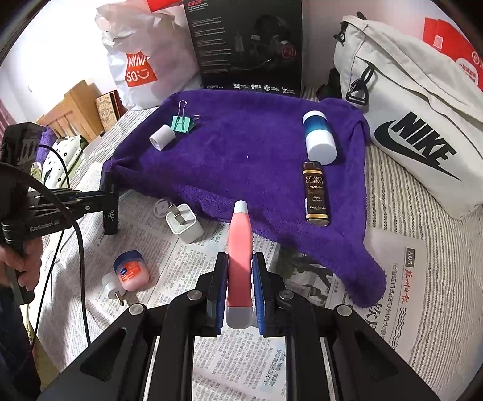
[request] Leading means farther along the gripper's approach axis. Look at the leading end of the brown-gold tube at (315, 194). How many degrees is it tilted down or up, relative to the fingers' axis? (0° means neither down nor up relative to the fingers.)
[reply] 46 deg up
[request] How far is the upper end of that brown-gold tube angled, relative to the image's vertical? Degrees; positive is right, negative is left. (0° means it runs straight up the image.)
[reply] -7
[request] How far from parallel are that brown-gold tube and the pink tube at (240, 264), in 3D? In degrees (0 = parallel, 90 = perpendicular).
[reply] 6 deg
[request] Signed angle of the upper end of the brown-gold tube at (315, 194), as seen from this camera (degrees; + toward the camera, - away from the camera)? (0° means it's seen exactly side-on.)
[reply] -35
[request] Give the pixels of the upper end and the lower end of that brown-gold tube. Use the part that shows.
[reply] (310, 160) and (318, 227)
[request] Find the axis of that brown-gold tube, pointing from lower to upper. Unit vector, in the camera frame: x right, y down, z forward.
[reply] x=0.10, y=-0.84, z=0.53
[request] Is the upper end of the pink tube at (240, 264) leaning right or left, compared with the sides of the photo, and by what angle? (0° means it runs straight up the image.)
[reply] 1 deg right
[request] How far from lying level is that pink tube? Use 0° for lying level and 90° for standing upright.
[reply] 3 deg
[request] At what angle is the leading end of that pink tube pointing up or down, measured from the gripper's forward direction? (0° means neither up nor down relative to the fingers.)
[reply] 43 deg up
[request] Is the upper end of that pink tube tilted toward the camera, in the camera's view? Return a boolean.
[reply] false
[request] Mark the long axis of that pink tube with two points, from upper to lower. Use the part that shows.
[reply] (241, 200) and (239, 329)
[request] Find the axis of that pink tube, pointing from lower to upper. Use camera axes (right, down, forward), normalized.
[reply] x=0.01, y=-0.82, z=0.57
